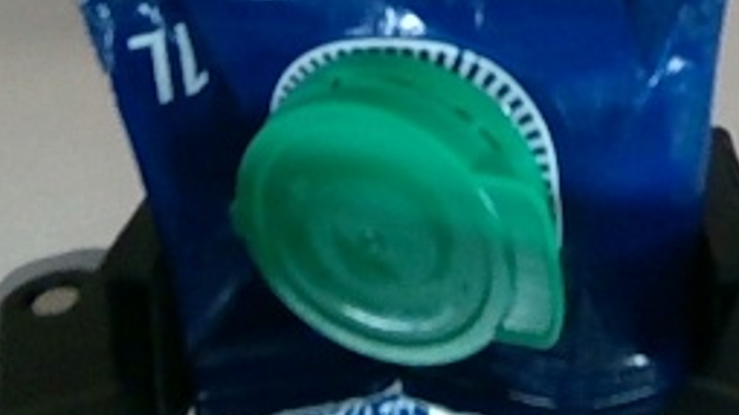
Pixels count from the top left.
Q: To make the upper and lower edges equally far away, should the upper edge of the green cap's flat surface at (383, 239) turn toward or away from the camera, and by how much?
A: Turn it away from the camera by 42°
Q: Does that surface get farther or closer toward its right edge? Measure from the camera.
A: Closer
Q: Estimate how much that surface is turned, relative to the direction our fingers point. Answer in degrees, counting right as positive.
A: -9
